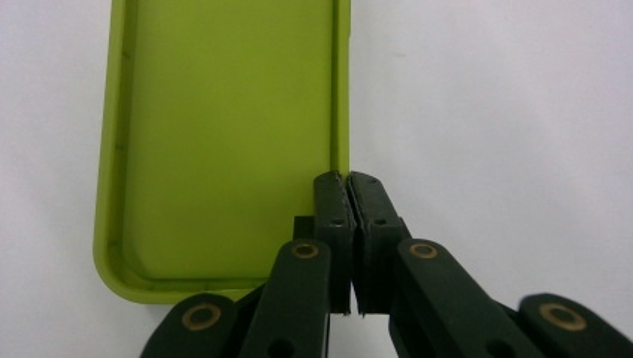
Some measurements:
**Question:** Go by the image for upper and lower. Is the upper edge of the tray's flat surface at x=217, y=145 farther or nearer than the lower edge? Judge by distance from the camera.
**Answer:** farther

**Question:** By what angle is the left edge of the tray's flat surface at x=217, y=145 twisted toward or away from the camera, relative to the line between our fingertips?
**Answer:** toward the camera by 6 degrees

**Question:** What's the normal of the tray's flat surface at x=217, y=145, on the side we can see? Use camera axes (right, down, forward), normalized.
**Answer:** (0.11, -0.08, -0.99)

